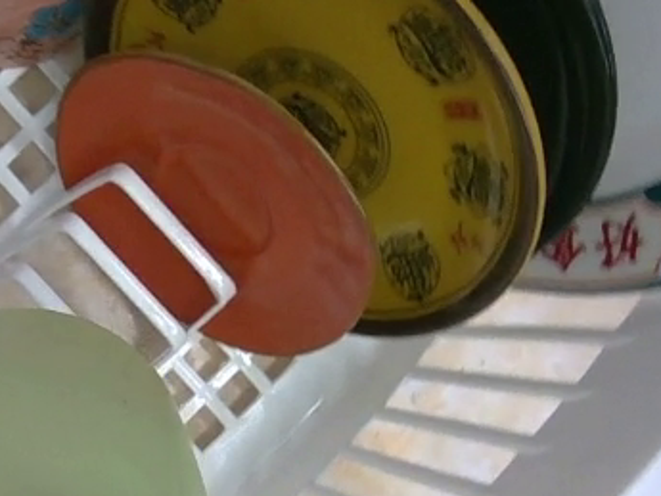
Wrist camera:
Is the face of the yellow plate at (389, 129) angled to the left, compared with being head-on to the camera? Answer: yes
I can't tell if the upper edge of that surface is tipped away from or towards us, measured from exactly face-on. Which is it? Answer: towards
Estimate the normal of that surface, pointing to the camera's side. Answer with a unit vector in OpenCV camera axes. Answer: x=-0.54, y=0.63, z=-0.56
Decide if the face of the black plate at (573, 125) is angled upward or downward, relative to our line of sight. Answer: down
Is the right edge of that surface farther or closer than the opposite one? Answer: closer
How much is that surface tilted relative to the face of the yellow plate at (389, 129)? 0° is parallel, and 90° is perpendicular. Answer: 16°
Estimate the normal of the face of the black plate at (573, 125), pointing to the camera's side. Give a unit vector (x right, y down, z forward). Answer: x=-0.31, y=0.64, z=-0.71
